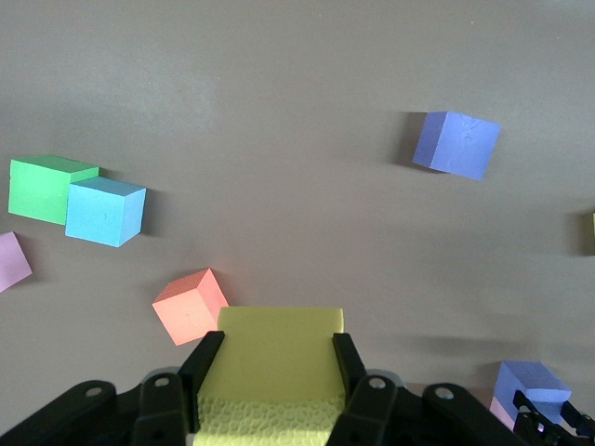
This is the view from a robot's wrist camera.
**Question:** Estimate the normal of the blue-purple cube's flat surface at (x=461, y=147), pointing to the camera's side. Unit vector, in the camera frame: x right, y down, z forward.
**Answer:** [0.00, 0.26, -0.97]

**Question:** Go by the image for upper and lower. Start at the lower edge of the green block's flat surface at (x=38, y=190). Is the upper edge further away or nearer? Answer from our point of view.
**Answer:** Nearer.

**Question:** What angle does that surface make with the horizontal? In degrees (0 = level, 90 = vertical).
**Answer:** 0°.

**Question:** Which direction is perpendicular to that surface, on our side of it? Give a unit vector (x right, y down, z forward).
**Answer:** [0.02, 0.26, -0.96]

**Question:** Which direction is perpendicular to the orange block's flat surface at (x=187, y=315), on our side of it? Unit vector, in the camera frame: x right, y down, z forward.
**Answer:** [0.00, 0.27, -0.96]

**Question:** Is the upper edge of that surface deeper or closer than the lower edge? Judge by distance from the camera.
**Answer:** Closer.

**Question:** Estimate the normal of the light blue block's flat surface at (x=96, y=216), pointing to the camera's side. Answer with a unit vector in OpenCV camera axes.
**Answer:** [0.02, 0.26, -0.97]

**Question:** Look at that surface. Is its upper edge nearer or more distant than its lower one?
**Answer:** Nearer.

